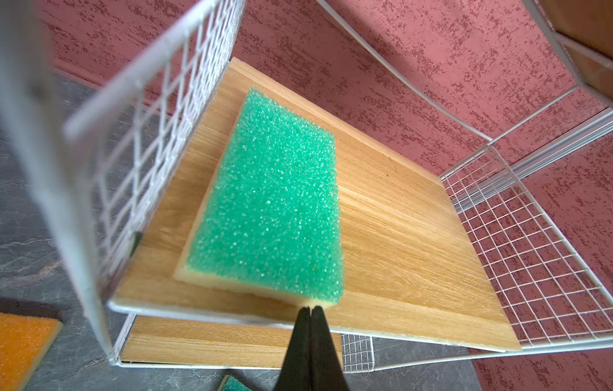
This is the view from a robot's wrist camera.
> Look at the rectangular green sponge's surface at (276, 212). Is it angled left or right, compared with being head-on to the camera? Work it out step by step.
Normal (right, down, forward): [0.50, -0.54, -0.67]
Result: right
